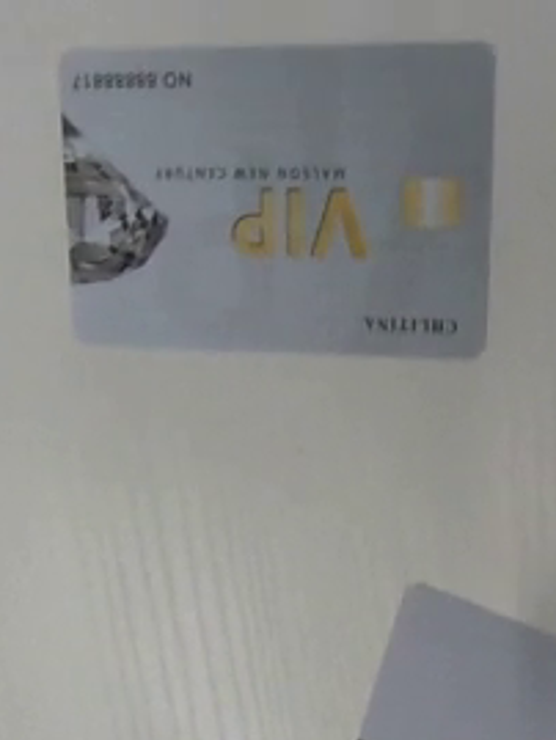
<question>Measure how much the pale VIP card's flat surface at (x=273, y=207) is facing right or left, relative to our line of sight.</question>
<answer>25° left</answer>
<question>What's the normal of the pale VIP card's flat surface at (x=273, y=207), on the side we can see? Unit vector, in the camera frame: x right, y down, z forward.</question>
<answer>(-0.42, 0.00, -0.91)</answer>
